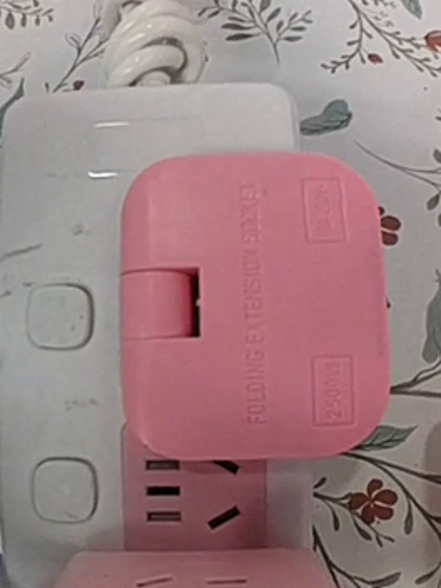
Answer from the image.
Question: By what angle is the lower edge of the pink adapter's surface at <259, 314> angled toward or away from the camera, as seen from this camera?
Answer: Toward the camera by 7°

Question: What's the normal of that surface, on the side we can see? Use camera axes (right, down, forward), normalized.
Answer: (-0.03, -0.16, -0.99)

